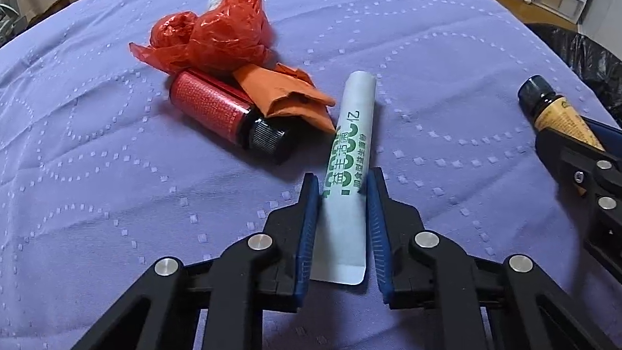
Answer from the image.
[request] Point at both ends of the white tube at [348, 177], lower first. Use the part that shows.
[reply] [334, 283] and [361, 71]
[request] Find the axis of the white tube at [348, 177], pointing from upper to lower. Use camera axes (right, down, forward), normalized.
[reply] x=-0.17, y=0.91, z=-0.38
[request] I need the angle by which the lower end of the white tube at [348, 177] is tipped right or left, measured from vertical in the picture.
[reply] left by 7 deg
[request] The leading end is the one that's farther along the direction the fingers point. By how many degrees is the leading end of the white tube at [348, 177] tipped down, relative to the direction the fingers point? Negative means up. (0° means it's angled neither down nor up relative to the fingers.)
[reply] -39
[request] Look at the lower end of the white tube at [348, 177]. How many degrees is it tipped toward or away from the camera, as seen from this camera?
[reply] toward by 26 deg
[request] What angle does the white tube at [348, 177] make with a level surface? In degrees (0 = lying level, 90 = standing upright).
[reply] 4 deg
